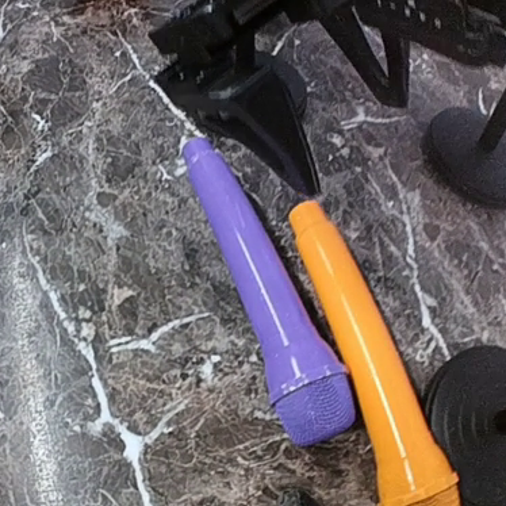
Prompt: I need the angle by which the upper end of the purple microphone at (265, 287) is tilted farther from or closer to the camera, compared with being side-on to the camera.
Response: farther by 30 degrees

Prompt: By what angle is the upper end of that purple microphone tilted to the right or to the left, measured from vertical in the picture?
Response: left by 24 degrees

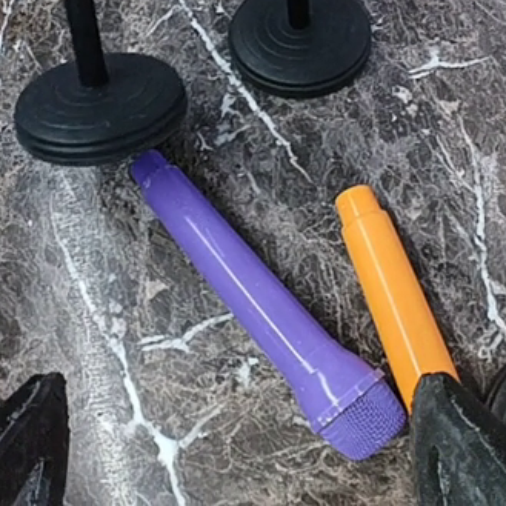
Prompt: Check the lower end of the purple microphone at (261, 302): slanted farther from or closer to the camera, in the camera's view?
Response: closer

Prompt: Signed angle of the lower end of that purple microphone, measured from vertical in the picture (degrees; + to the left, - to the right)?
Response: -40

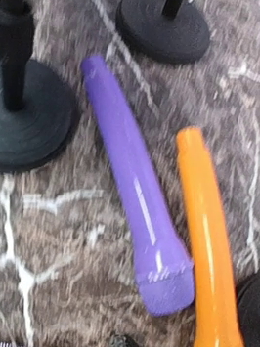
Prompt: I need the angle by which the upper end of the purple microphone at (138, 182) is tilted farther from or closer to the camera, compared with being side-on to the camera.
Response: farther by 18 degrees

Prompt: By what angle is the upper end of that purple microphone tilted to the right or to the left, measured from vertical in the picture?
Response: left by 19 degrees

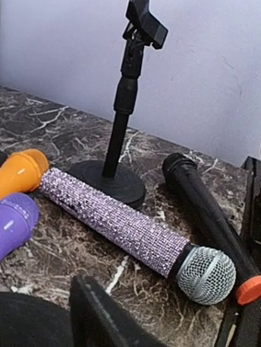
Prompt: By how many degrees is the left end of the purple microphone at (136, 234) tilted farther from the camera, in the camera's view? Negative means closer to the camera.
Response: 21

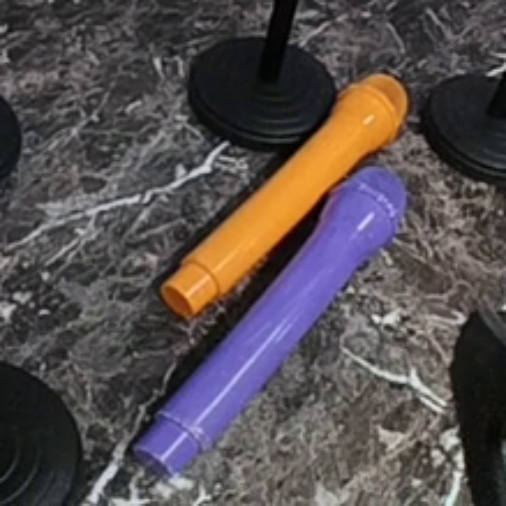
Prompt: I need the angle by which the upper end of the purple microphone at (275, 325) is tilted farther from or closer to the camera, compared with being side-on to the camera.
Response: farther by 30 degrees

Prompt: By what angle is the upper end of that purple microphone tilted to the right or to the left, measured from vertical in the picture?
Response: right by 40 degrees

